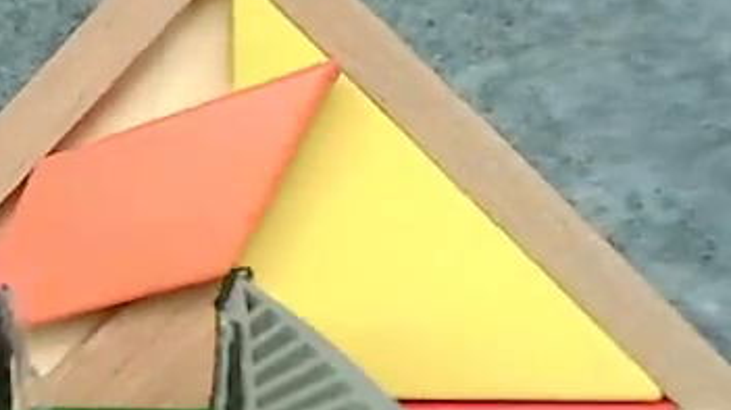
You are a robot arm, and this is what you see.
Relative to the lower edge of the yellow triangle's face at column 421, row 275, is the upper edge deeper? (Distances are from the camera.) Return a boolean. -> False
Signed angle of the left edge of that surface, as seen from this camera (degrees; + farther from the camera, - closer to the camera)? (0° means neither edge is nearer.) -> -17
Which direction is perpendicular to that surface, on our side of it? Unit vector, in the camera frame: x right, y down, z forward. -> [0.24, 0.17, -0.96]
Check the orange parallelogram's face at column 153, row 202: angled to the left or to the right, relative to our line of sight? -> Left.
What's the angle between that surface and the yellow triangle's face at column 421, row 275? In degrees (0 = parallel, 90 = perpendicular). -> 20°.
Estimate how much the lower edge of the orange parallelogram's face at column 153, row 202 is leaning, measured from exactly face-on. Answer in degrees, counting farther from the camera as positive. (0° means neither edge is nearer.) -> 6
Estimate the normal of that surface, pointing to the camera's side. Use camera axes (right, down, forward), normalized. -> [-0.10, 0.11, -0.99]
